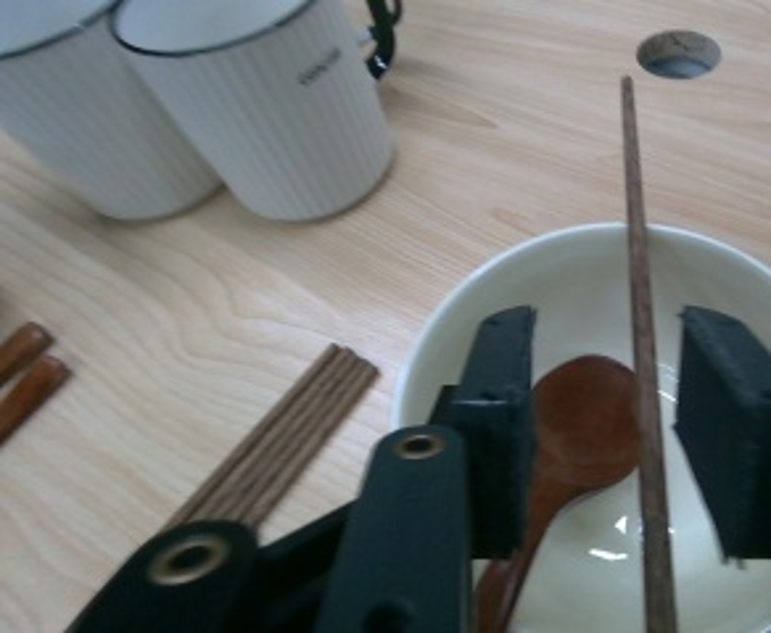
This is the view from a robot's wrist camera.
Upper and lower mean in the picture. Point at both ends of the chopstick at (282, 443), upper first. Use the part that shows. (361, 355) and (190, 546)
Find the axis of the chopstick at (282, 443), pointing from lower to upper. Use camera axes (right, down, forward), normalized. (0.64, -0.73, 0.25)
